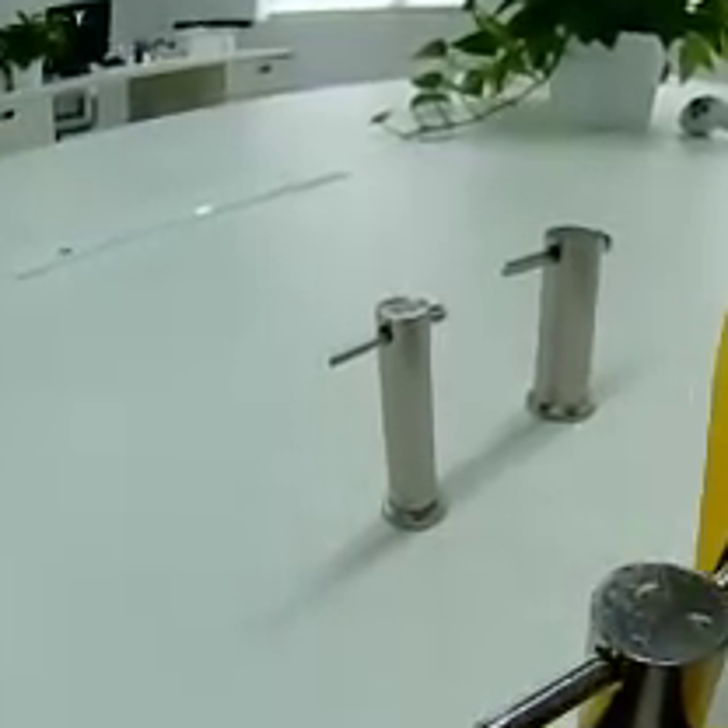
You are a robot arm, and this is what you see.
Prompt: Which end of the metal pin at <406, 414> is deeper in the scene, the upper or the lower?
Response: Lower

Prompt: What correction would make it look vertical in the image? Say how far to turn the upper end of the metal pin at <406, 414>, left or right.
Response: Turn it right by 4°

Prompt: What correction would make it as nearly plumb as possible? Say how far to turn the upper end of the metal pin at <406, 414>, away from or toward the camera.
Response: 0°

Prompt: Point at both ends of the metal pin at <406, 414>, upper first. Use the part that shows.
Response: <400, 298> and <416, 530>

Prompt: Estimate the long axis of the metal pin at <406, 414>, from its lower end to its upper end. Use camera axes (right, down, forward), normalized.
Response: [-0.08, -0.89, -0.45]

